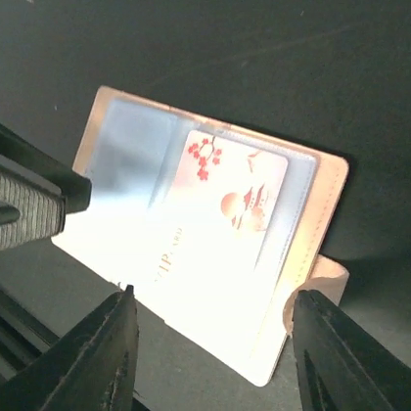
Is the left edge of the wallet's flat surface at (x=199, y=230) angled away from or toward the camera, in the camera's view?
Away from the camera
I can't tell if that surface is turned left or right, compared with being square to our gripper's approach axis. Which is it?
Left
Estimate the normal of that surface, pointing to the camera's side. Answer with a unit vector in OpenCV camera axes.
(-0.54, -0.05, -0.84)
